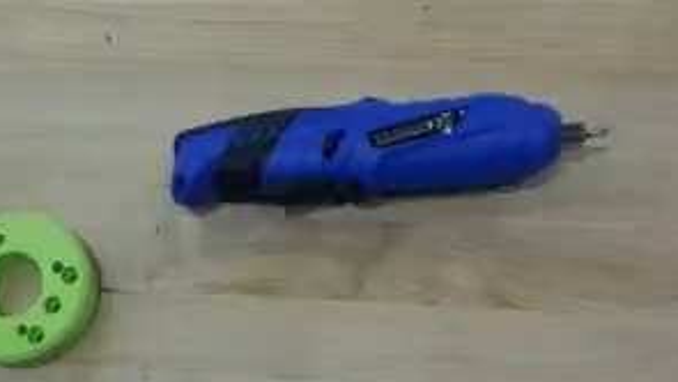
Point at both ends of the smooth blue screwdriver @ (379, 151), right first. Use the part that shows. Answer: (605, 131) and (170, 169)
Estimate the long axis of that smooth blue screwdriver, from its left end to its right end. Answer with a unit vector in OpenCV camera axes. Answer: [1.00, -0.07, -0.07]
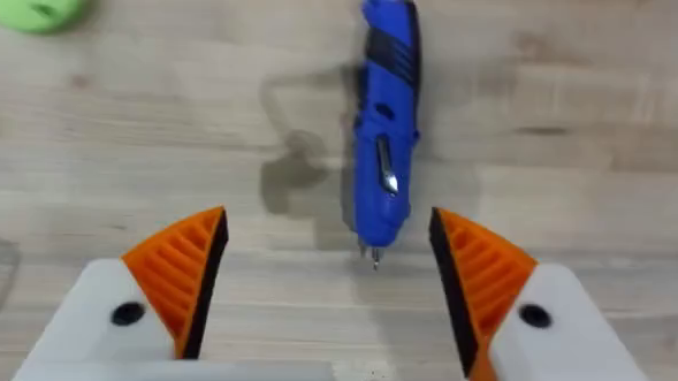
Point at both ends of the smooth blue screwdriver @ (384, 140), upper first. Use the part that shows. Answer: (394, 0) and (375, 268)
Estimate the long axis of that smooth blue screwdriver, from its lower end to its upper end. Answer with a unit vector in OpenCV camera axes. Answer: [0.06, -0.99, -0.09]
